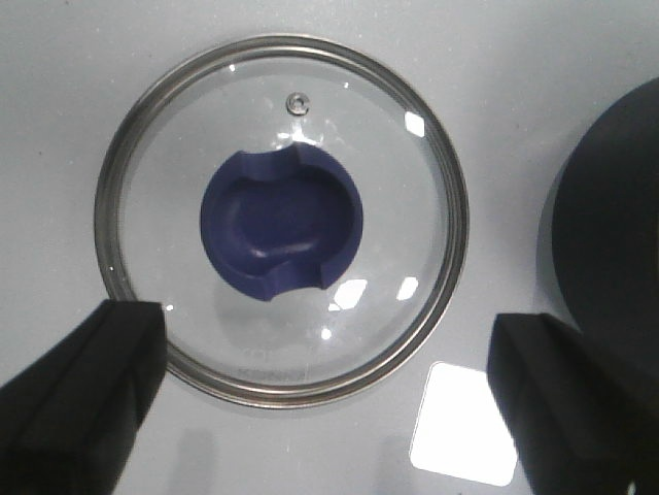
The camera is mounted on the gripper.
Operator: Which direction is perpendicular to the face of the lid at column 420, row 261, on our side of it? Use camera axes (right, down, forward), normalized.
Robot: (0.05, 0.04, -1.00)
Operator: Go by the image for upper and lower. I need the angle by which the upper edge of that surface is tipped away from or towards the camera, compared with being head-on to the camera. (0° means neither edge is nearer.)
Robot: Towards by 4 degrees
